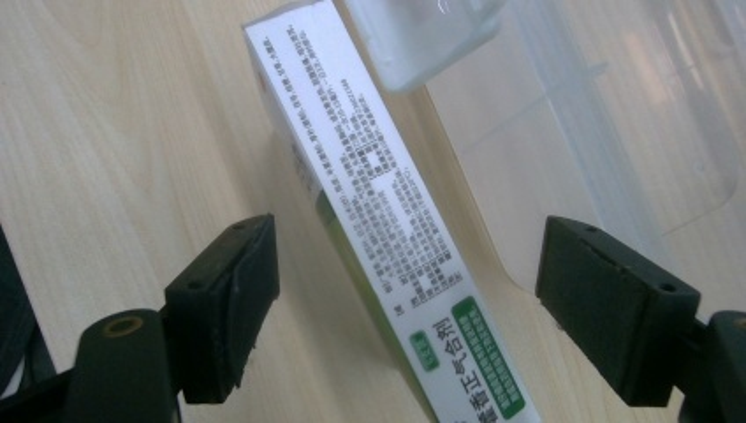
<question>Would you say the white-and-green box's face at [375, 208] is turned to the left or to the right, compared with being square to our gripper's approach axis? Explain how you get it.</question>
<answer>Normal (right, down, forward): (0.17, -0.08, -0.98)
Fingers: (-0.01, -0.31, 0.95)
Result: To the right</answer>
